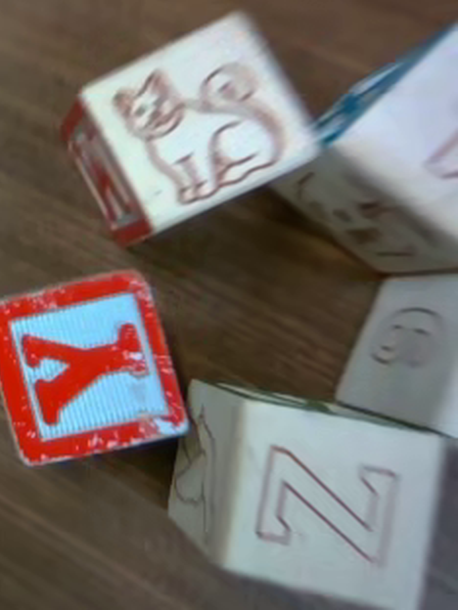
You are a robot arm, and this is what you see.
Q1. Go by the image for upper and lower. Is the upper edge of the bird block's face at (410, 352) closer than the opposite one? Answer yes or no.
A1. No.

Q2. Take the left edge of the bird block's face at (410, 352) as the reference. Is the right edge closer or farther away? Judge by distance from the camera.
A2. Closer.

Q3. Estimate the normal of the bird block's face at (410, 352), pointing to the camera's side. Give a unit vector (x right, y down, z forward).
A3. (-0.88, -0.34, -0.33)

